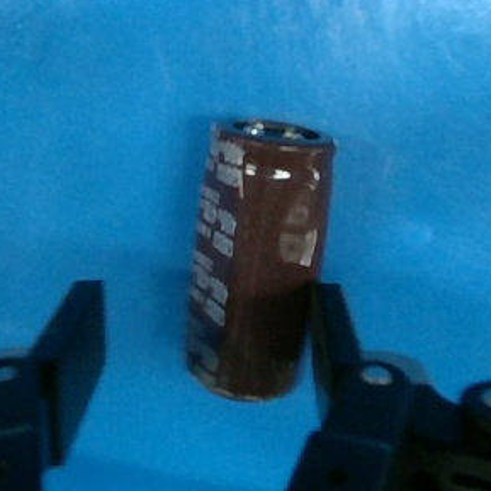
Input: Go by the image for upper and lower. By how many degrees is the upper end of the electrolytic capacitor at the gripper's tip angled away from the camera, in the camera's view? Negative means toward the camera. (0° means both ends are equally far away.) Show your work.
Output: Ends: upper [280, 122]; lower [232, 399]
Axis, lower to upper (right, down, forward): [0.16, -0.94, -0.31]
Result: -20
